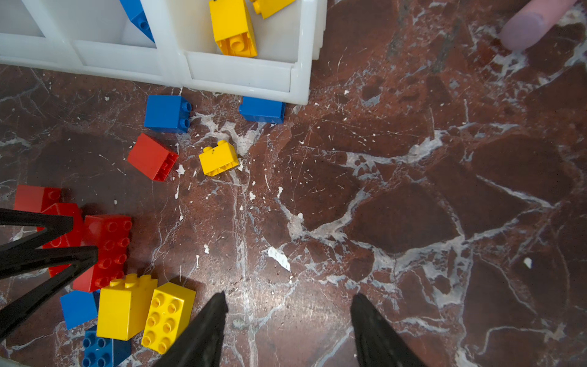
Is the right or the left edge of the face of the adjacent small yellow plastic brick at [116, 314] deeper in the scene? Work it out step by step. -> Normal (right, down, forward): (-0.10, -0.10, -0.99)
Result: The left edge
